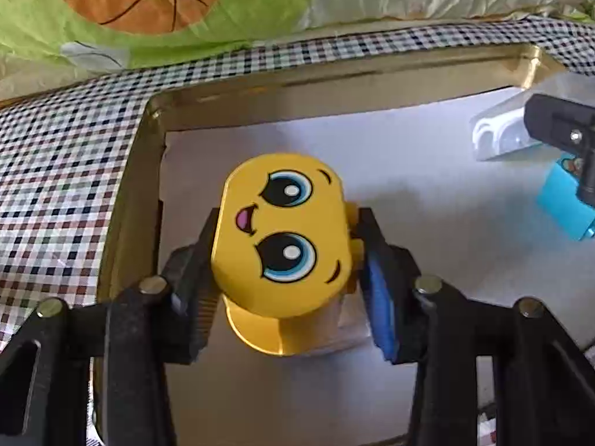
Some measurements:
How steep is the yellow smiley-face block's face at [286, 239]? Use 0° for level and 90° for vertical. 7°.
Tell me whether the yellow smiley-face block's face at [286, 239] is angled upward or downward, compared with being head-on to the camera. Up.
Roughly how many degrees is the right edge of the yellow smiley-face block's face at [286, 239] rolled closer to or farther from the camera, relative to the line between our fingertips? 1° closer.
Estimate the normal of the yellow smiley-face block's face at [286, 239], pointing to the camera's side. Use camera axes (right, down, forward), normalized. x=0.02, y=-0.60, z=-0.80
